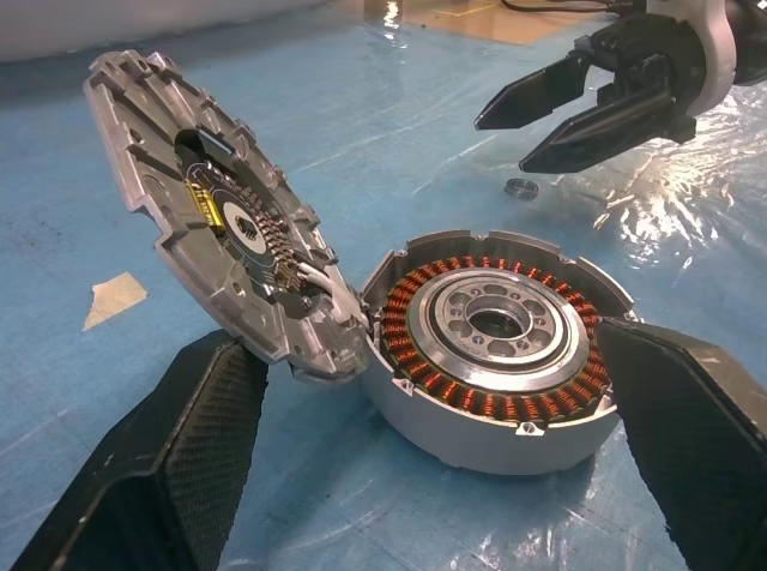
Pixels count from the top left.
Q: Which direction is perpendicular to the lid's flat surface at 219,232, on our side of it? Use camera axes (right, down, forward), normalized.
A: x=0.82, y=-0.57, z=-0.13
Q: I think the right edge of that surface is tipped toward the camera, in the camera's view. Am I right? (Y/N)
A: N
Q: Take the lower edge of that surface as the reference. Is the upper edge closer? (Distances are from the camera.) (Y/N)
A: N
